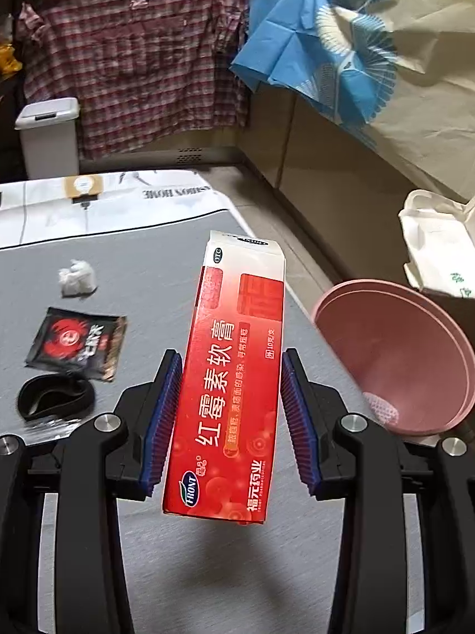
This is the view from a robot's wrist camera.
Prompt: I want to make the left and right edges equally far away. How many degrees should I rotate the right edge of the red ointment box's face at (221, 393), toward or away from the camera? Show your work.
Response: Normal (right, down, forward): x=0.19, y=-0.43, z=-0.88
Result: Turn it 9° toward the camera

